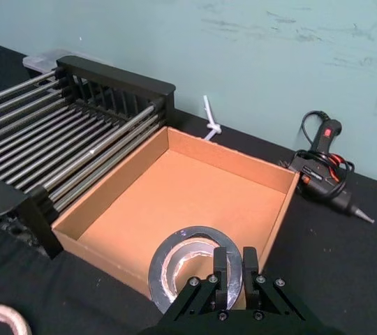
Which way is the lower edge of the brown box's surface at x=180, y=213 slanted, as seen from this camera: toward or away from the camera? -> Toward the camera
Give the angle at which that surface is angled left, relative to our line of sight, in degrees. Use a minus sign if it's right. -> 4
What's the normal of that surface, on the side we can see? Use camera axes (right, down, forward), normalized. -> x=-0.02, y=-0.73, z=-0.68
